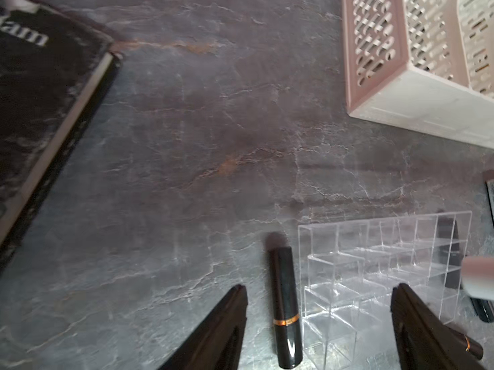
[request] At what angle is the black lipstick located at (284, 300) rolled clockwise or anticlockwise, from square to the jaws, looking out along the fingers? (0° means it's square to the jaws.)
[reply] Anticlockwise by 9 degrees.
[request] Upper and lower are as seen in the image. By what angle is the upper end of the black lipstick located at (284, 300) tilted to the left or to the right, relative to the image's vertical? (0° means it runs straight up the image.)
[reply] Left by 5 degrees.
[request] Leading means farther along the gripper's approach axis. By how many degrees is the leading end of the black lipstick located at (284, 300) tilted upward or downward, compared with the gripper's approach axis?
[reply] Up by 54 degrees.
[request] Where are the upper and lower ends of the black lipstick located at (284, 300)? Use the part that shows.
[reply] (279, 243) and (290, 369)
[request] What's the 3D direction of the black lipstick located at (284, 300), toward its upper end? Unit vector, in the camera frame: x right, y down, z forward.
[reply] [-0.08, -0.99, 0.12]
